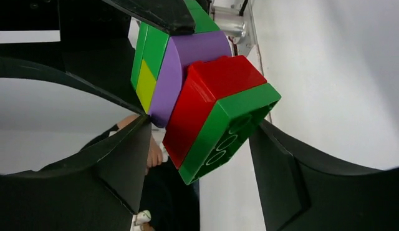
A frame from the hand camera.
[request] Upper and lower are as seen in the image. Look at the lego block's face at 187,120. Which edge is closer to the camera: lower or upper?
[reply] upper
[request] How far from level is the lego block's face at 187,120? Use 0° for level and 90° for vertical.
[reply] 30°
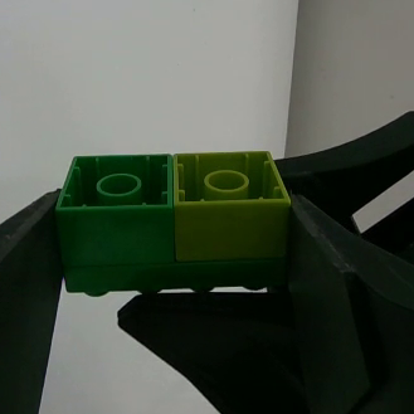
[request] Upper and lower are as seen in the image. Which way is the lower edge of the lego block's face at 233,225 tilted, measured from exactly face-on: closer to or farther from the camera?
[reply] farther
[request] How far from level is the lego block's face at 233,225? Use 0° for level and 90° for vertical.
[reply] 57°
